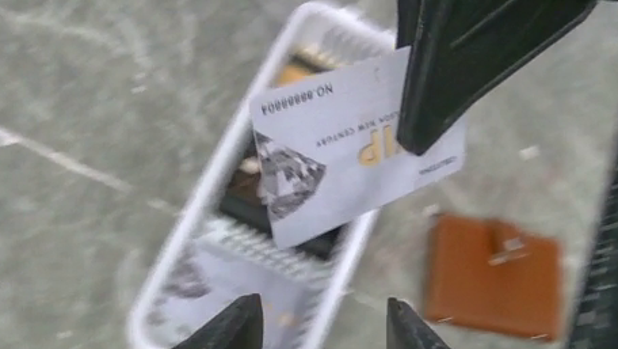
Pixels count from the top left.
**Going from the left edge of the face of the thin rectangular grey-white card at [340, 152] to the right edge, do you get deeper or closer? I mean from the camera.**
Deeper

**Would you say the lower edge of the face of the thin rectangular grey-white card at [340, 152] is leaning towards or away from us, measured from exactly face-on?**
Away from us

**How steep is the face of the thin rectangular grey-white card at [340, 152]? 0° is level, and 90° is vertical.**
45°

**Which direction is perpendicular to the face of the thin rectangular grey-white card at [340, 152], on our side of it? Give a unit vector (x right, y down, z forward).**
x=0.52, y=0.30, z=-0.80

